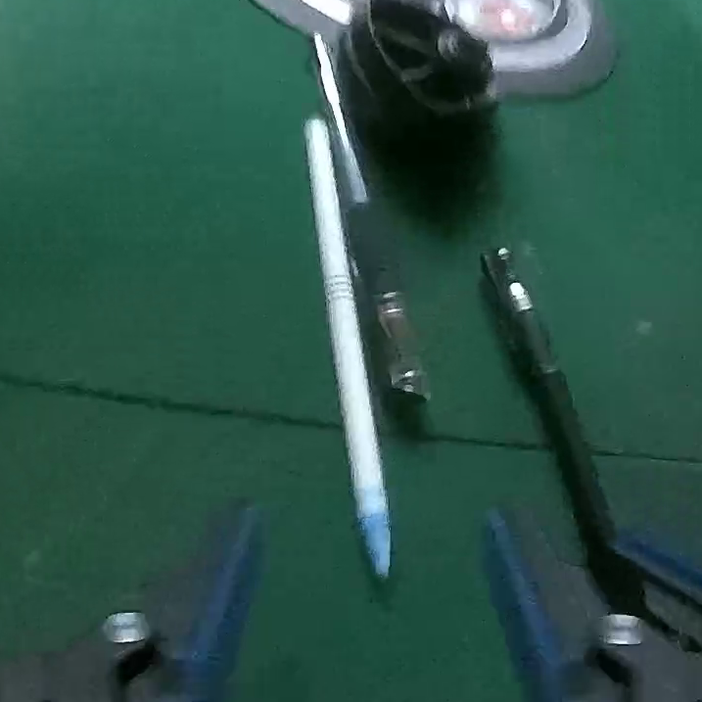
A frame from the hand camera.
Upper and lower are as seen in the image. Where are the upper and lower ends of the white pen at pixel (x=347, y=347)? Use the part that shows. (x=314, y=117) and (x=383, y=577)
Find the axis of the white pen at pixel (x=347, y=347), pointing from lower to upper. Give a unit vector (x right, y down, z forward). x=-0.14, y=-0.93, z=0.35
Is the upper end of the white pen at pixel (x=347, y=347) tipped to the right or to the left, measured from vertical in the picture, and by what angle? 9 degrees to the left.
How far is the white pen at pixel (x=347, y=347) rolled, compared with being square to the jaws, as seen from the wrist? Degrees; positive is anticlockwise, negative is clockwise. 11
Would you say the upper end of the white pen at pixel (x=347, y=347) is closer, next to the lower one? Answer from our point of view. No.
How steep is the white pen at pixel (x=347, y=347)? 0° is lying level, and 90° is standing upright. 1 degree.
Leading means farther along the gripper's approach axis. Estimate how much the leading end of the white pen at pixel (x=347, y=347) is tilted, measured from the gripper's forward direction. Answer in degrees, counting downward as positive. -55
